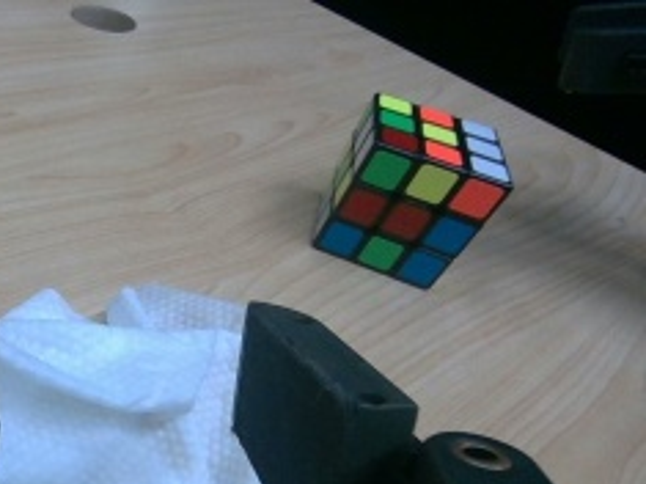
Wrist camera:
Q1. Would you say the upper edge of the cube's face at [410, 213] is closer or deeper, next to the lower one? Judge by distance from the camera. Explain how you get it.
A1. Normal (right, down, forward): x=-0.06, y=0.52, z=-0.85
Result: closer

